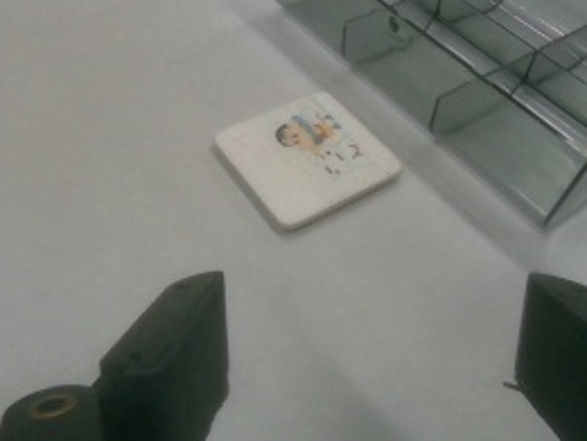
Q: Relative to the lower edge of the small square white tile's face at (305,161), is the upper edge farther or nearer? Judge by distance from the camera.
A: farther
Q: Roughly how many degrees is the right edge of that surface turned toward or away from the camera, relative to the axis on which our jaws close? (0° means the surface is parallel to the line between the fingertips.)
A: away by 4°
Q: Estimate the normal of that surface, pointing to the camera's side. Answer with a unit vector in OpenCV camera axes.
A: [0.02, -0.62, -0.78]
